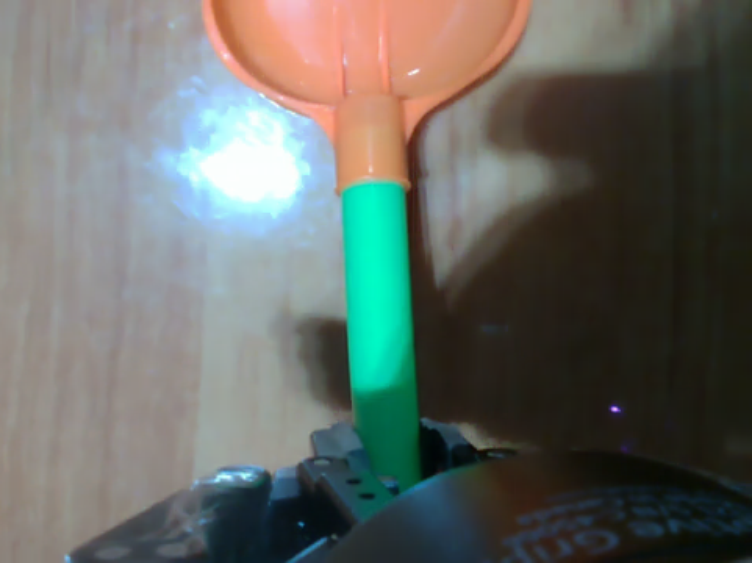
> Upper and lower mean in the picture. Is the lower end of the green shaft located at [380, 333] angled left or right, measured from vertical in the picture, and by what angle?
4 deg right
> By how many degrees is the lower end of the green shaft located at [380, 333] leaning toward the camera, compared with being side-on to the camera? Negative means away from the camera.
4
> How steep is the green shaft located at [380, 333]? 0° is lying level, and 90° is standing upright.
18 deg
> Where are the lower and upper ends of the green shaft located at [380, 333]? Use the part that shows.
[391, 488] and [370, 182]
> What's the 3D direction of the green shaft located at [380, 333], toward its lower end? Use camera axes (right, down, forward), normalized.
[0.07, 0.99, -0.14]
